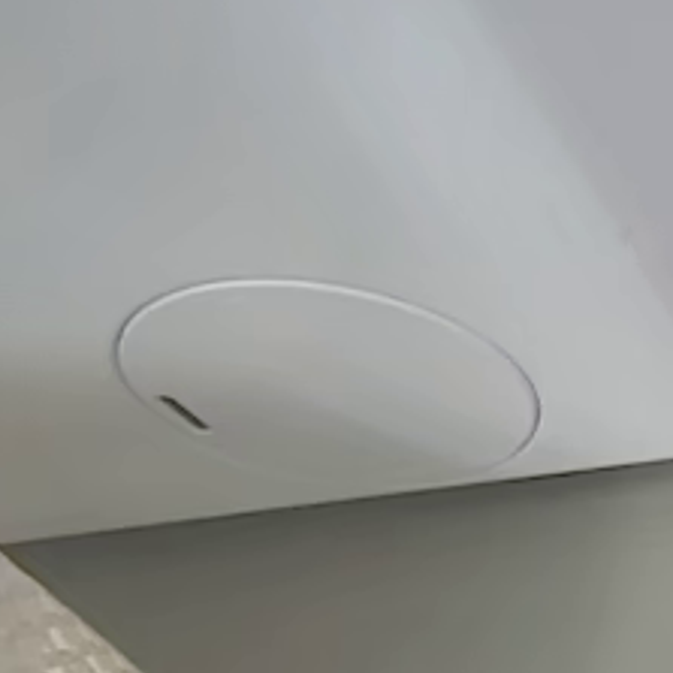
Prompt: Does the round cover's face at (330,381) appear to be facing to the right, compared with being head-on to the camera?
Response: Nope.

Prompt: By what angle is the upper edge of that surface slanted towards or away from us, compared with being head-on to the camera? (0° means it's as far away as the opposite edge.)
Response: Towards us by 59 degrees.

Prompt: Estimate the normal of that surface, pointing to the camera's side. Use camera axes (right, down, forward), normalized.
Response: [-0.18, 0.83, -0.53]

